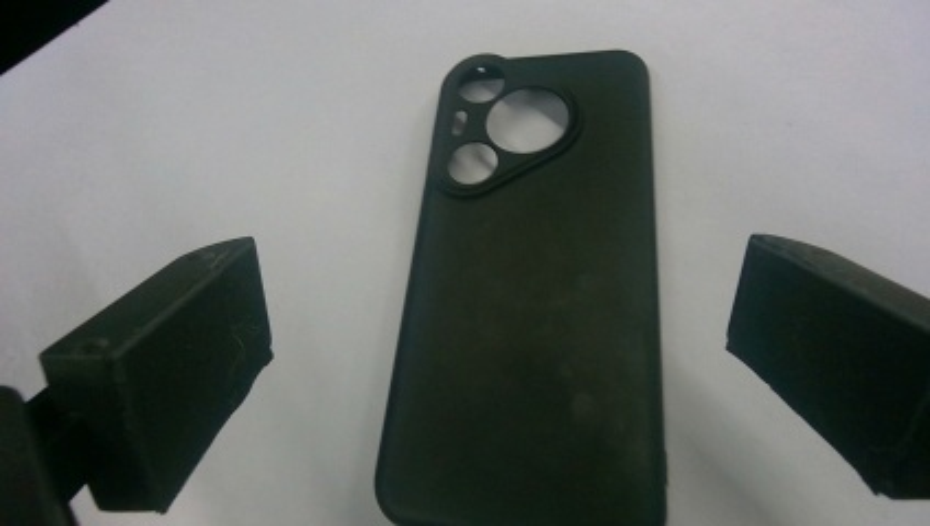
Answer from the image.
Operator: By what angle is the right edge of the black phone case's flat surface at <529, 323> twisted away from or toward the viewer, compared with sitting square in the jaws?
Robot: Toward by 12 degrees
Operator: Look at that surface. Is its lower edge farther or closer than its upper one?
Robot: Closer
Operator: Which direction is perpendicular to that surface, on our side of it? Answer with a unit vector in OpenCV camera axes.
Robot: [-0.20, -0.40, -0.90]
